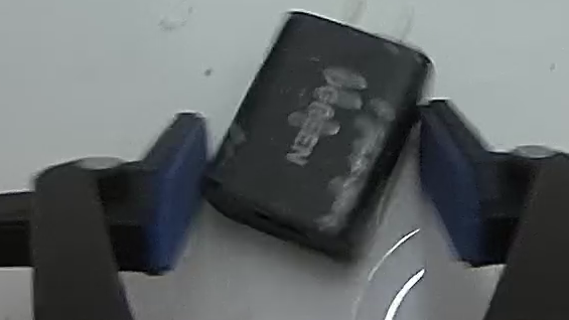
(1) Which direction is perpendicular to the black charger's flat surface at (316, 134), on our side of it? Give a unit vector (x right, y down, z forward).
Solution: x=-0.01, y=0.02, z=-1.00
